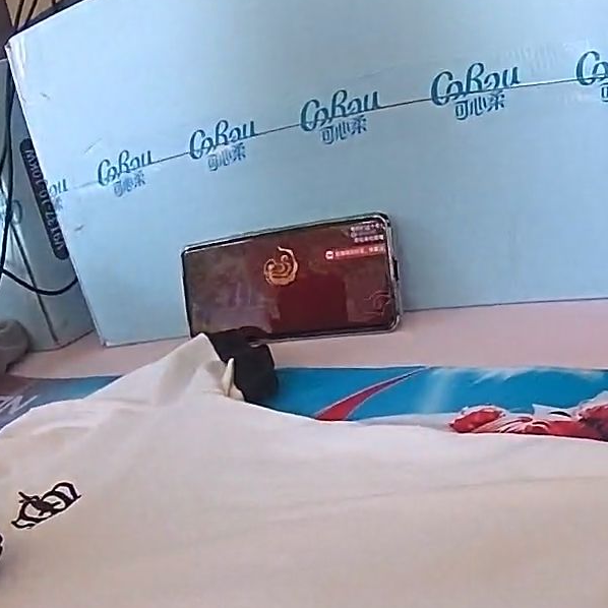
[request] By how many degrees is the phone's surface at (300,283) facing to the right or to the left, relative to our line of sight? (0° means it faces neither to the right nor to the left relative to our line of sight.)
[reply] 29° to the left
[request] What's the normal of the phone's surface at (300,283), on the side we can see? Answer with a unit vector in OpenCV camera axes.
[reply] x=-0.47, y=0.06, z=-0.88
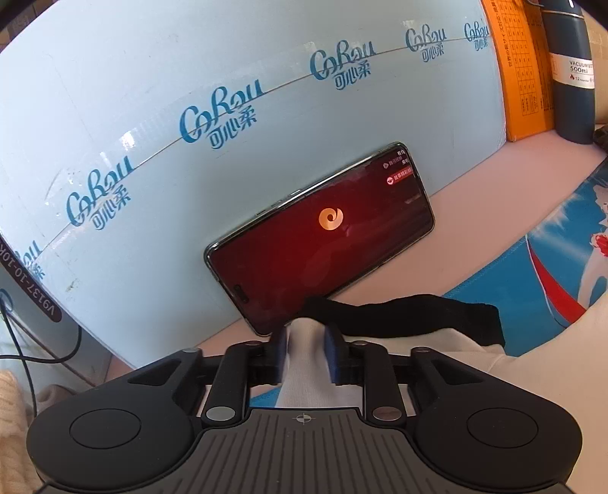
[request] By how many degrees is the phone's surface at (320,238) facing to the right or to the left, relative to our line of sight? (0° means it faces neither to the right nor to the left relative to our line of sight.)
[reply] 17° to the right
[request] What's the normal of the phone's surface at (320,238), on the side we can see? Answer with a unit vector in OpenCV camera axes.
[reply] x=0.24, y=0.17, z=-0.96
